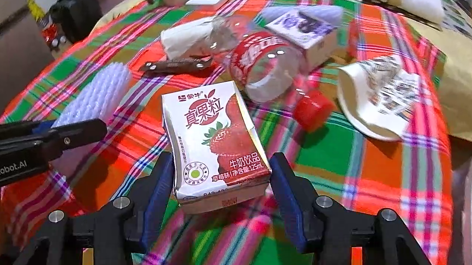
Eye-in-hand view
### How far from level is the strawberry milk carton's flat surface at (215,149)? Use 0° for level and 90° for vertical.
8°

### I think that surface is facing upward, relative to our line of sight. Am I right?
yep

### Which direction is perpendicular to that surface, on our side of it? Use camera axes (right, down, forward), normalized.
x=-0.02, y=-0.52, z=-0.86

